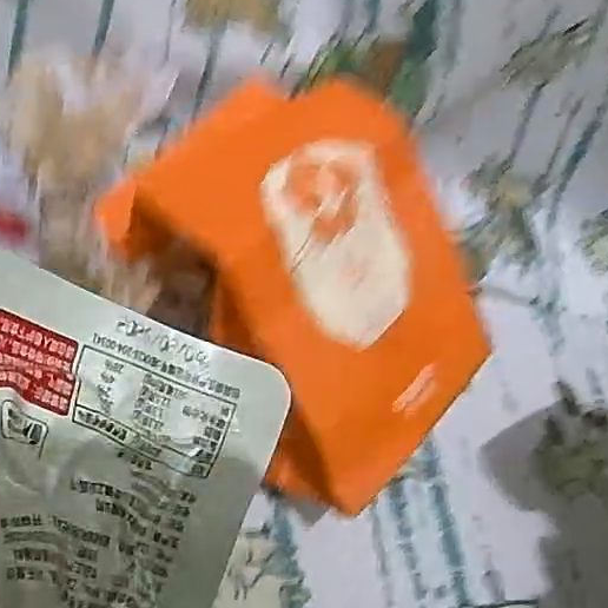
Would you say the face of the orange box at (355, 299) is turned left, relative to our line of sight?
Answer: No
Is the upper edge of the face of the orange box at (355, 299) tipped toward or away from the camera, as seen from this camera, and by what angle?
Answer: Away from the camera by 11 deg
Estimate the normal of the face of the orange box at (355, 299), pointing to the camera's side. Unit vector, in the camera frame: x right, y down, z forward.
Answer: [0.68, -0.13, -0.72]
